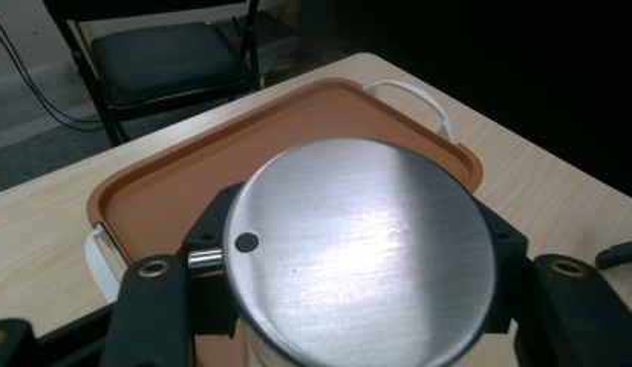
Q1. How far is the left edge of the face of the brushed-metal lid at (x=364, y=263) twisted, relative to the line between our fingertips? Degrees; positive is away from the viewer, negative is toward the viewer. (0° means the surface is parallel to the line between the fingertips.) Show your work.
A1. Normal (right, down, forward): x=0.02, y=-0.65, z=-0.76
Line between the fingertips: x=1.00, y=0.00, z=0.02
Result: 0

